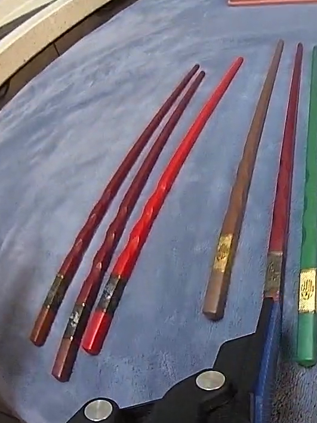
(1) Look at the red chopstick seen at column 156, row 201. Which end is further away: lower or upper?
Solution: the upper end
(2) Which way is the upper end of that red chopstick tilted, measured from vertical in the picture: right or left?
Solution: right
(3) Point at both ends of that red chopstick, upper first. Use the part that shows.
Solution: column 241, row 57 and column 89, row 353
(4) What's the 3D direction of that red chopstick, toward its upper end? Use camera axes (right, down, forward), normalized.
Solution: x=0.40, y=-0.78, z=0.49
